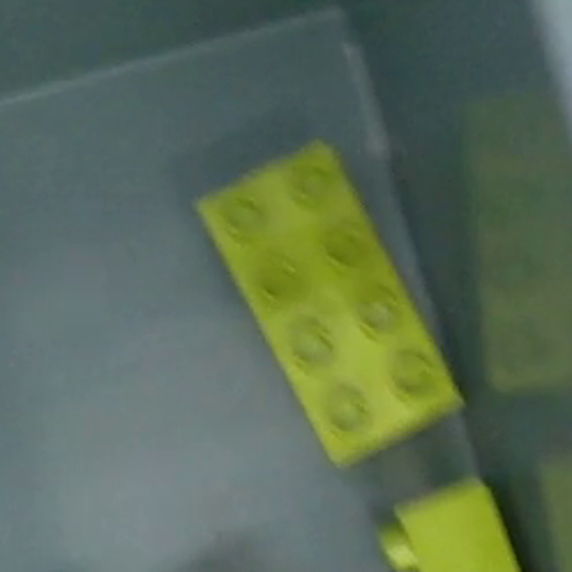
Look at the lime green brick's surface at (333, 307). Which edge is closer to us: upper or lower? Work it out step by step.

Normal (right, down, forward): (-0.08, -0.21, -0.98)
Result: Lower

